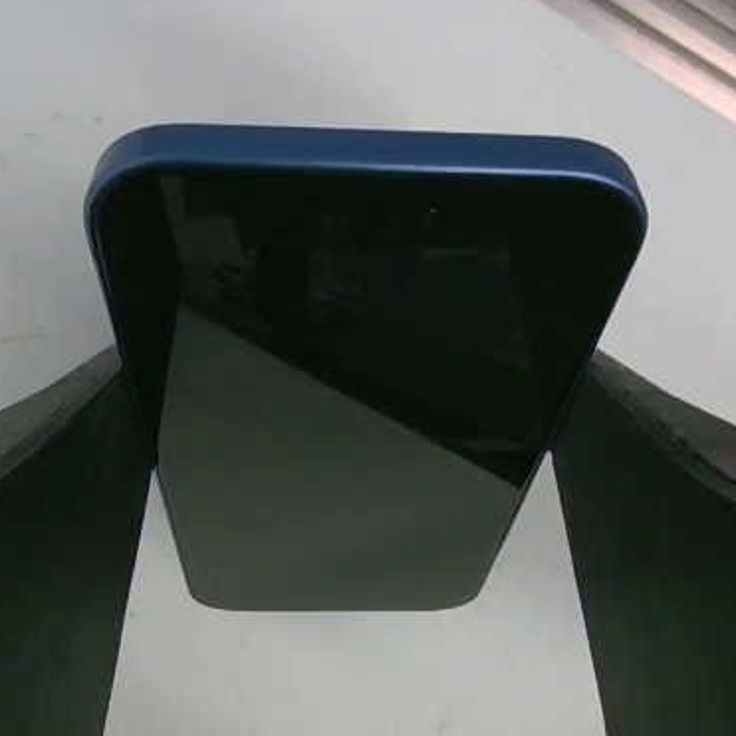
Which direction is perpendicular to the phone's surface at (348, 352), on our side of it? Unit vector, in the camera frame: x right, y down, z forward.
x=0.00, y=0.80, z=-0.59
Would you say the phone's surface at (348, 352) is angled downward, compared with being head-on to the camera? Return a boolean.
true
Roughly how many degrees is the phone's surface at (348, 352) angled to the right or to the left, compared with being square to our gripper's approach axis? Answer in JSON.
{"direction": "none", "degrees": 0}
